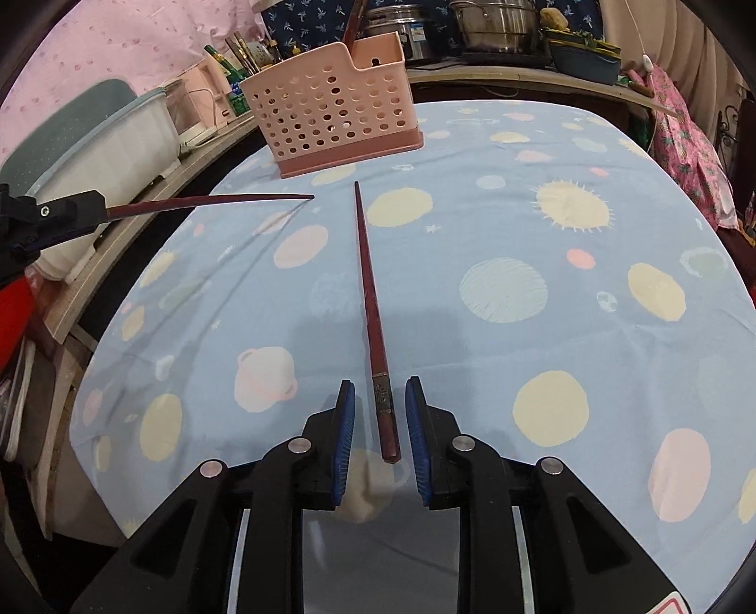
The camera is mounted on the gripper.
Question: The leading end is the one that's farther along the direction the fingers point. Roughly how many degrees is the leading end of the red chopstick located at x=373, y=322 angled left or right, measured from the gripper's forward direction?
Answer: 8° left.

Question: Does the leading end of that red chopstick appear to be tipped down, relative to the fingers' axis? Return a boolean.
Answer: False

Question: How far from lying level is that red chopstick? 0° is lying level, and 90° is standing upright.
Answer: 1°.

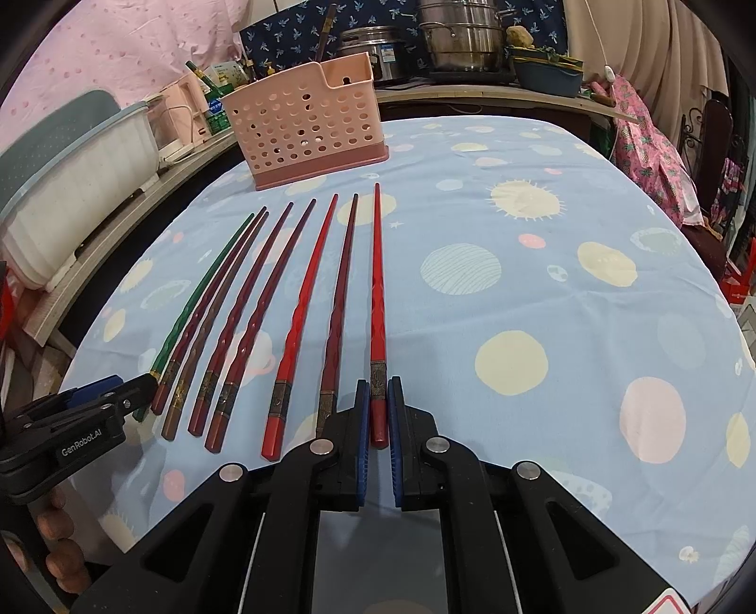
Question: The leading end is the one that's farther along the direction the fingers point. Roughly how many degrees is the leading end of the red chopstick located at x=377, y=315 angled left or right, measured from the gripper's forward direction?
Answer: 1° left.

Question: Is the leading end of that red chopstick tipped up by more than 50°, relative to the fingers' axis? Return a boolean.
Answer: False

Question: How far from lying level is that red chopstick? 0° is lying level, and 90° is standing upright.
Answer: 0°.

